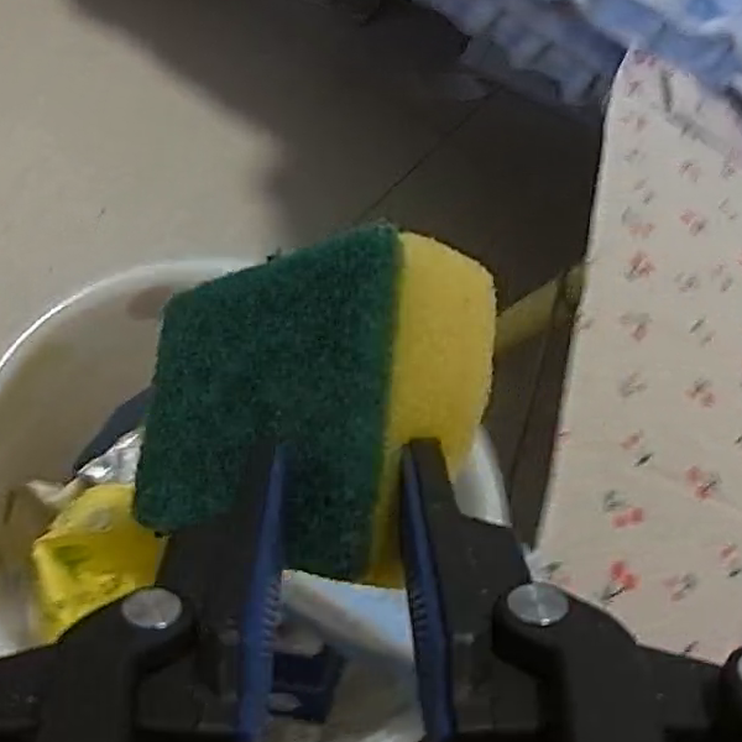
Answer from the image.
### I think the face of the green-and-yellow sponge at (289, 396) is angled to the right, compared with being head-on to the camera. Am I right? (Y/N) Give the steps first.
Normal (right, down, forward): x=-0.72, y=-0.12, z=-0.68
Result: N

